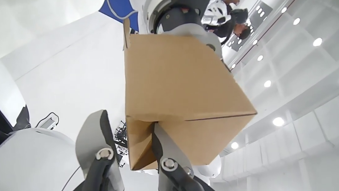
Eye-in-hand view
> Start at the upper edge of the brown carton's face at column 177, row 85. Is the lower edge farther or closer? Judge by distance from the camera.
closer
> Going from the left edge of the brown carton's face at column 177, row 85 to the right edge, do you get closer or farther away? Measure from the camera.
farther away
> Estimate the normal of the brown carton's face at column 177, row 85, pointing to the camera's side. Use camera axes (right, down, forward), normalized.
[0.16, -0.73, -0.67]
